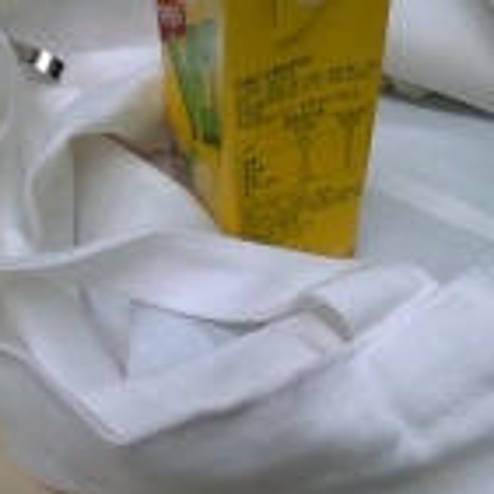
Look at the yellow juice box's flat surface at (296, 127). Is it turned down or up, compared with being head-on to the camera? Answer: down
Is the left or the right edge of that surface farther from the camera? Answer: right
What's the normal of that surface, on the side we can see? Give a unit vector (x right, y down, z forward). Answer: [0.39, 0.61, -0.69]
